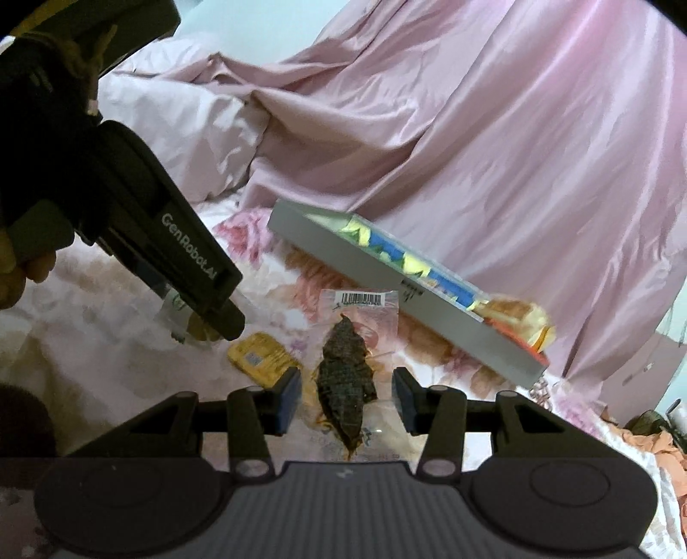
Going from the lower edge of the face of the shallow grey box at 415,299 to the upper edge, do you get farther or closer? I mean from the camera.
Closer.
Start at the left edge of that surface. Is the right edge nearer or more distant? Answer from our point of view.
Nearer.
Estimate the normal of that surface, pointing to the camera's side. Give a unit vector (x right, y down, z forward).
x=-0.41, y=0.18, z=-0.89
